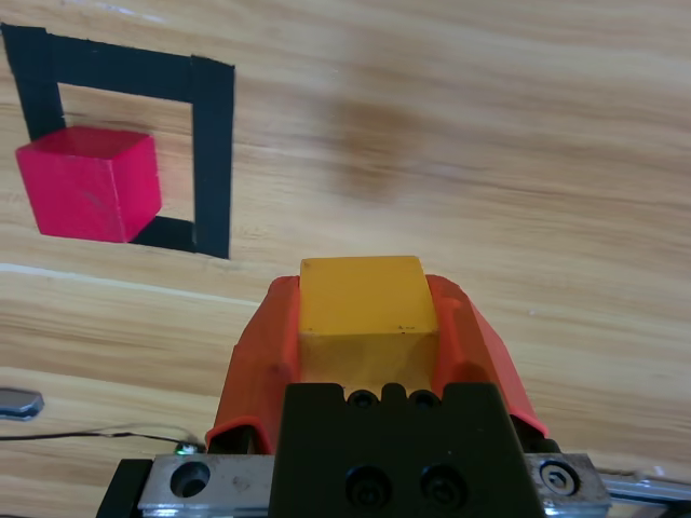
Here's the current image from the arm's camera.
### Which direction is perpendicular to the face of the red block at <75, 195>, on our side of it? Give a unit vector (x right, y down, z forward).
x=-0.05, y=0.50, z=-0.87

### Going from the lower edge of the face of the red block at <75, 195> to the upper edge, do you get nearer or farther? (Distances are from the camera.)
nearer

